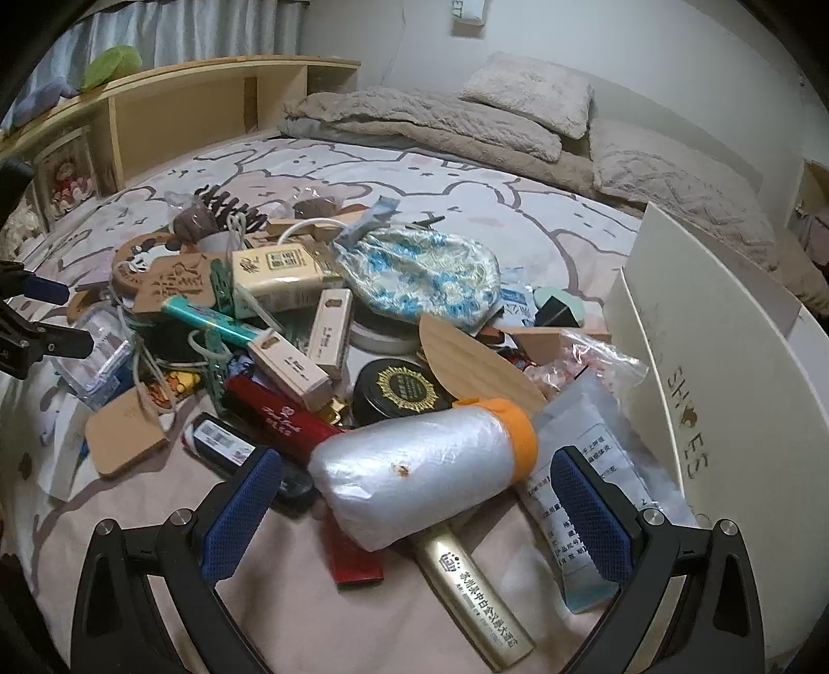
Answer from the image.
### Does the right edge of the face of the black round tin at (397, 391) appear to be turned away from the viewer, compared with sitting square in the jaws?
Yes

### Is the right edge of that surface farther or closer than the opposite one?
Farther

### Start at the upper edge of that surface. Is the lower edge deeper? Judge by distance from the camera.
No

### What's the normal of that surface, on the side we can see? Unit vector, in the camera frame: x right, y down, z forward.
[0.33, -0.80, -0.51]

